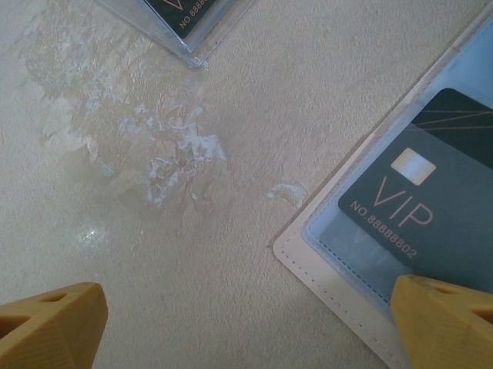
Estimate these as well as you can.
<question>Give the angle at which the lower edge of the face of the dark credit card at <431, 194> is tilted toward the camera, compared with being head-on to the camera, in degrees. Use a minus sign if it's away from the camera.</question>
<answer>13</answer>
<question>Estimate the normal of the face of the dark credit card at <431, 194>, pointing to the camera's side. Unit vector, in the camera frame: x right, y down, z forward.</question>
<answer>x=-0.32, y=-0.26, z=-0.91</answer>
